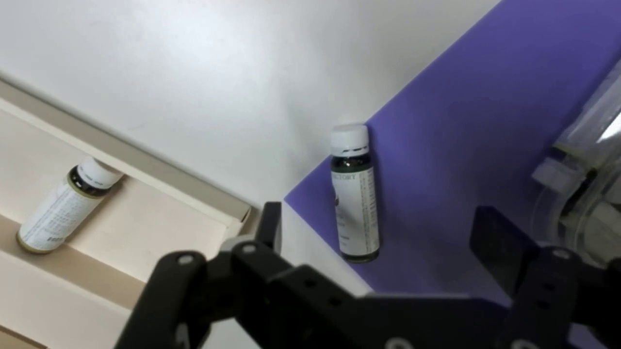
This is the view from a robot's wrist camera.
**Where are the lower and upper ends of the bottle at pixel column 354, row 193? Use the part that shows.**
column 361, row 262 and column 347, row 124

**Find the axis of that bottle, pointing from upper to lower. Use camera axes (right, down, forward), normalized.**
x=0.12, y=0.97, z=0.23

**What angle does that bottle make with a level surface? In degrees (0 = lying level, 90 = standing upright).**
2 degrees.

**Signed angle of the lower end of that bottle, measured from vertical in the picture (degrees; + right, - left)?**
6

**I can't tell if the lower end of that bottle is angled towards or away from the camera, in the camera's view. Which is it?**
Away.

